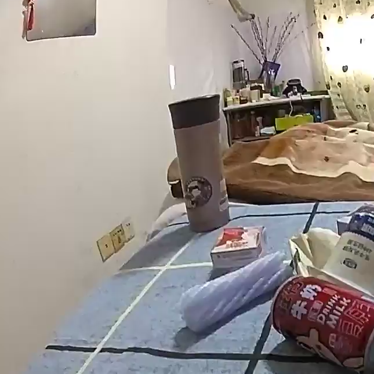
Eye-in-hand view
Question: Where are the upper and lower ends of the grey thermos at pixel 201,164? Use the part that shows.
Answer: 195,97 and 210,231

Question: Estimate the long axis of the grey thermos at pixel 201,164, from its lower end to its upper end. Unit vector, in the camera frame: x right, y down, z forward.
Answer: [-0.19, -0.96, -0.20]

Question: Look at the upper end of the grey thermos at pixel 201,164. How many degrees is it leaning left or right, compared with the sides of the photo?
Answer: 7° left

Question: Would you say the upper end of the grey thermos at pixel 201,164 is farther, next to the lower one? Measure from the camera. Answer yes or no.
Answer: no

